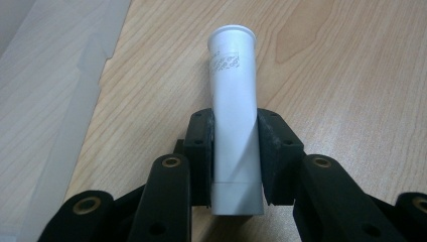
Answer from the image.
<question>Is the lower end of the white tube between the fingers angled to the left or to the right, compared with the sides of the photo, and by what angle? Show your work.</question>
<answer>Ends: lower (238, 215); upper (229, 25)
Result: Right by 3 degrees</answer>
